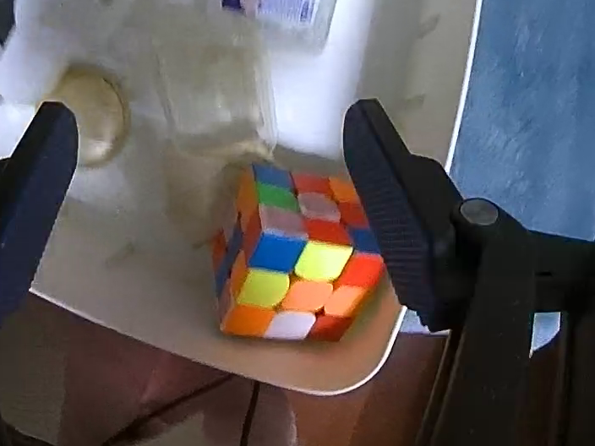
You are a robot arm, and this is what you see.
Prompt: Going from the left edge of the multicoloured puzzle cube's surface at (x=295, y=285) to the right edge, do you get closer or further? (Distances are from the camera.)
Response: further

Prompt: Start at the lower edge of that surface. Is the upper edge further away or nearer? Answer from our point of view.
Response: nearer

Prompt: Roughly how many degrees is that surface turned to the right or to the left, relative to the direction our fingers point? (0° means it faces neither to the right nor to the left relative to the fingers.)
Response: 0 degrees

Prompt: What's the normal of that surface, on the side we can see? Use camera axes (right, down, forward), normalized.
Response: (0.15, 0.59, -0.79)

